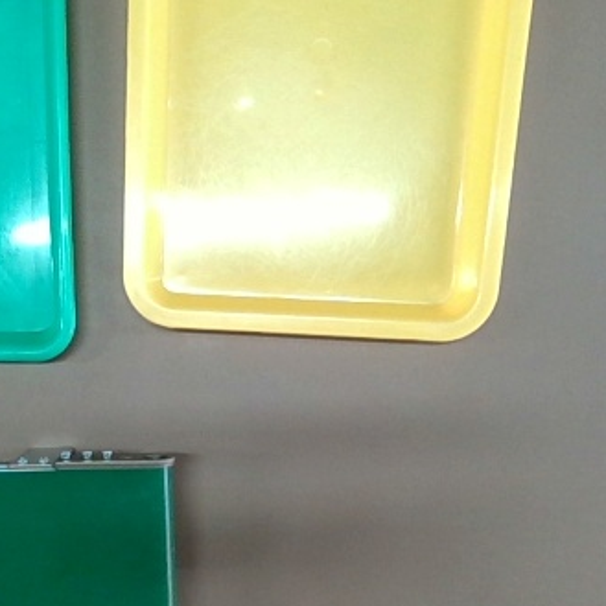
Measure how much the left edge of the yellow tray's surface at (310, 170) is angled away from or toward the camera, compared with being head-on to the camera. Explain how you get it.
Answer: Normal (right, down, forward): x=0.08, y=0.00, z=-1.00
Result: toward the camera by 5 degrees
